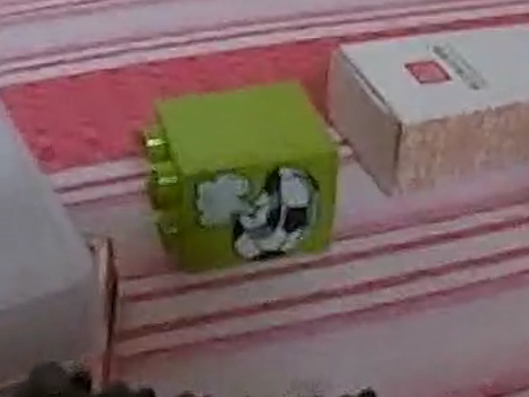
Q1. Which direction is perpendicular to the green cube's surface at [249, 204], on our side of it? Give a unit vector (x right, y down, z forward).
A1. [0.28, 0.59, -0.76]

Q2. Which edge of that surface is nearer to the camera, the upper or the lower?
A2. the upper edge

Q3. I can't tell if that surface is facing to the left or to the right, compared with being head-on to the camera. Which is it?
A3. to the right

